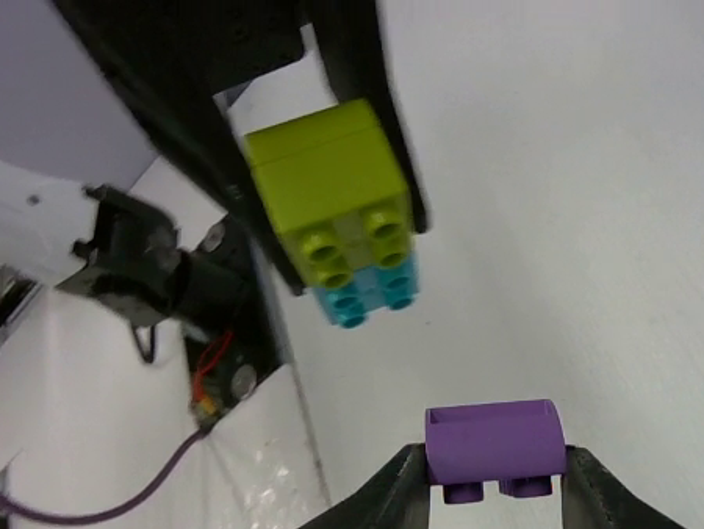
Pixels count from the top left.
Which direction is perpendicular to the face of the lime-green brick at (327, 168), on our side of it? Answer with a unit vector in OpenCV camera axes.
x=-0.19, y=-0.48, z=-0.86
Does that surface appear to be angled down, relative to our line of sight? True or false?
False
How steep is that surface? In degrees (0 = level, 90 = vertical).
34°
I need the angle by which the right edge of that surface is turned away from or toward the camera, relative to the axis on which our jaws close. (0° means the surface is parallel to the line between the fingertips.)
Away from the camera by 2°
